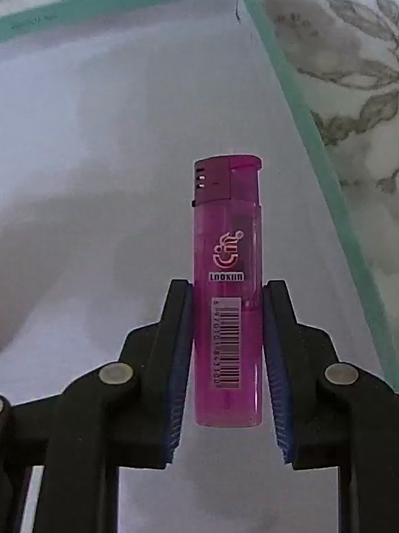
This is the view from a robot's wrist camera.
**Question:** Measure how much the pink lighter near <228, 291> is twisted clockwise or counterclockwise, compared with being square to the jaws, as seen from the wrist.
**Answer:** 0°

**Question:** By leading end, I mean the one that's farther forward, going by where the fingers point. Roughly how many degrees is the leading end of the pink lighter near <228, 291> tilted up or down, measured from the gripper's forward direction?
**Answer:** Up by 53°

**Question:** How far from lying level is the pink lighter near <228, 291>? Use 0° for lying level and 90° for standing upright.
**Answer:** 5°

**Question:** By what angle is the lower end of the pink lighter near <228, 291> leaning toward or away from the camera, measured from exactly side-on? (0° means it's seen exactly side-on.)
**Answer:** Toward by 8°

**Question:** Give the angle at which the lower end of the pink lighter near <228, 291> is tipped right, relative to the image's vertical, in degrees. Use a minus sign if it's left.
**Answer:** 0

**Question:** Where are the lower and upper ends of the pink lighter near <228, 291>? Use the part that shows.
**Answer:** <227, 428> and <228, 154>

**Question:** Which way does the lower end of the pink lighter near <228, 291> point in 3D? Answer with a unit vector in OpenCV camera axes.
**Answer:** [-0.02, 0.98, -0.18]

